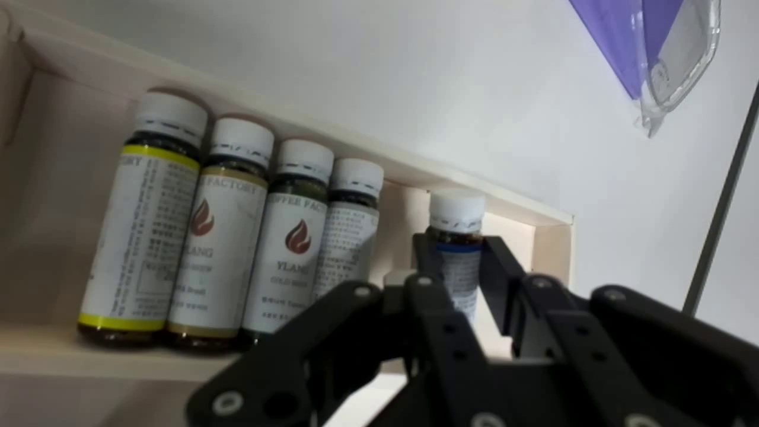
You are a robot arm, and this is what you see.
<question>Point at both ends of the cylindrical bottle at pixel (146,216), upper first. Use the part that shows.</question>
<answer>(178,97) and (111,344)</answer>
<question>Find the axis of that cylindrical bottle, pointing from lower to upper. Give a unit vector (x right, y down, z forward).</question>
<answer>[0.12, -0.95, 0.28]</answer>
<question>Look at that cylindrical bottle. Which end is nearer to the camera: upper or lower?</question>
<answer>the lower end</answer>
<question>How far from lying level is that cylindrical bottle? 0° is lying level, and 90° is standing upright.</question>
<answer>5°</answer>
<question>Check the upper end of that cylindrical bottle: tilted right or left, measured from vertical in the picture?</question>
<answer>right</answer>
